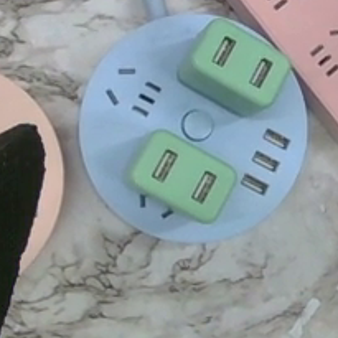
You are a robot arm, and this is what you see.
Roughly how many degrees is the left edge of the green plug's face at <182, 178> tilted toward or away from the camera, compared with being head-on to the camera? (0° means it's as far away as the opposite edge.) 8° toward
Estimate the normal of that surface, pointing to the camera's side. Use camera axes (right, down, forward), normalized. (0.12, -0.01, -0.99)
